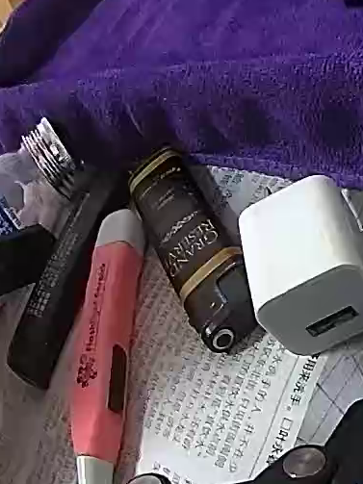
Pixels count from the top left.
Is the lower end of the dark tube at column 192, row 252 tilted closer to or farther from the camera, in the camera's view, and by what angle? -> Closer by 50 degrees.
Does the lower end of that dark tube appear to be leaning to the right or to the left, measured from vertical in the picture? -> Right.
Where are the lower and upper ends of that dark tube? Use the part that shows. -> column 243, row 344 and column 149, row 155
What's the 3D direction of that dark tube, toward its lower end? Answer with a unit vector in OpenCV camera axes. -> x=0.30, y=0.58, z=-0.76
